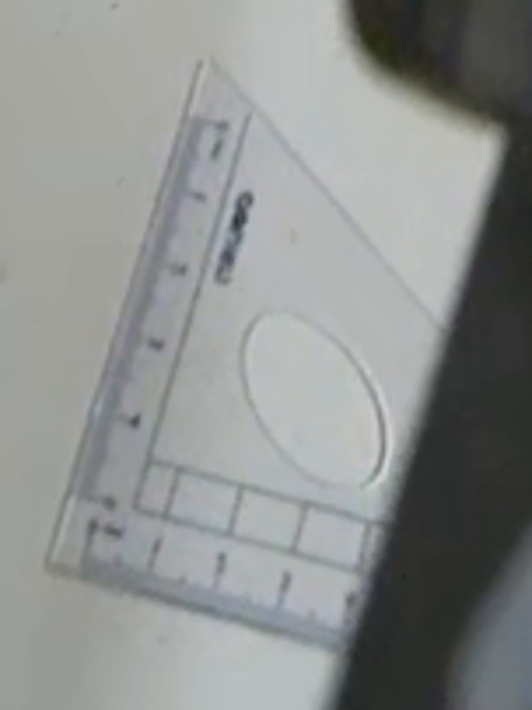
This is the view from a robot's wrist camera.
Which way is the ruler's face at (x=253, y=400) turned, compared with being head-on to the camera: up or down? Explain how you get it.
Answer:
Normal (right, down, forward): x=-0.12, y=-0.18, z=-0.98
Result: up
